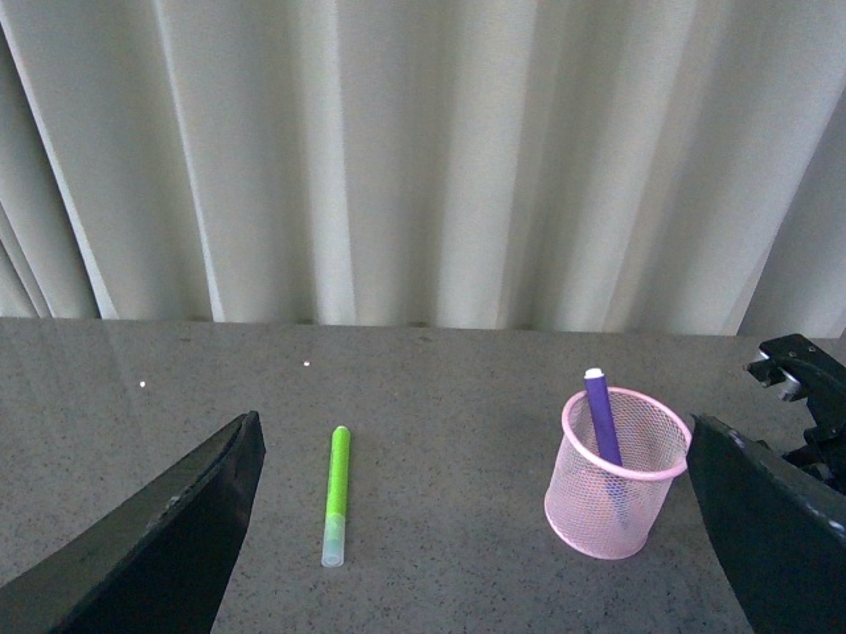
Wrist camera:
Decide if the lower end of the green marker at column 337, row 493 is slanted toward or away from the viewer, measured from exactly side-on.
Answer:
toward
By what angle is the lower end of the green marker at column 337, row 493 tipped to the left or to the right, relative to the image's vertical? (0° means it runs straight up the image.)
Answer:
left by 4 degrees
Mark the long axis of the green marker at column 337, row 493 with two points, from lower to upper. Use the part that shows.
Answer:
column 332, row 566 and column 342, row 426
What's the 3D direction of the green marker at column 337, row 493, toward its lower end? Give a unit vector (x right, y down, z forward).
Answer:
[0.08, 0.52, -0.85]
